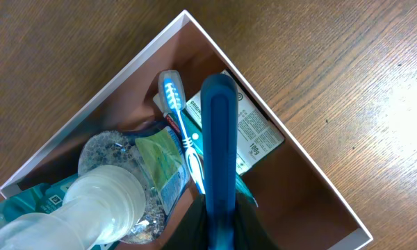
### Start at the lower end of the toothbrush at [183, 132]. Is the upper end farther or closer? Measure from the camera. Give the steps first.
Ends: upper [164, 71]; lower [203, 193]
Axis, lower to upper (right, down, forward): x=-0.25, y=-0.92, z=-0.32
Result: closer

